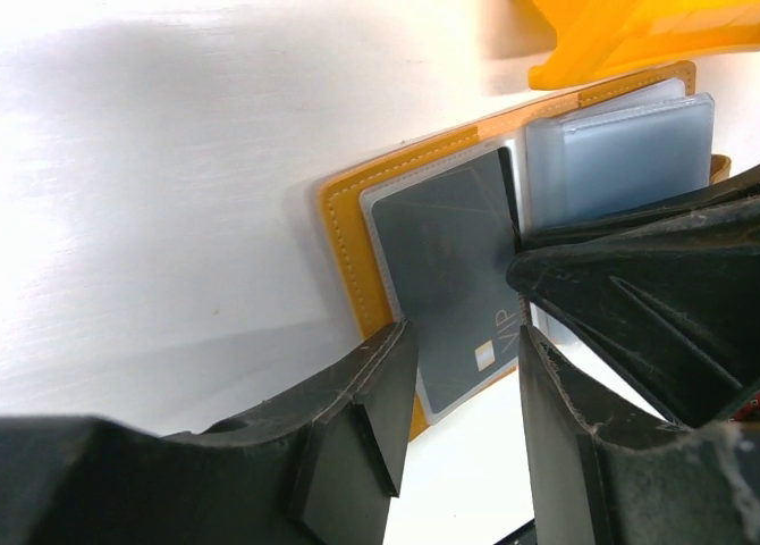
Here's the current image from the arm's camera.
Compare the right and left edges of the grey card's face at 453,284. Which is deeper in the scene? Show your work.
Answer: Normal (right, down, forward): (0.41, 0.32, -0.86)
Result: right
